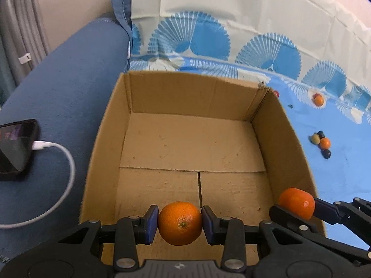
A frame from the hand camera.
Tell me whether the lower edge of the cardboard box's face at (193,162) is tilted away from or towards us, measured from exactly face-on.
Towards us
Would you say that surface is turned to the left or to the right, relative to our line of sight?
To the right
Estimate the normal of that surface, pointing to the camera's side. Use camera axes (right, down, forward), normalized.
[0.12, -0.61, -0.79]
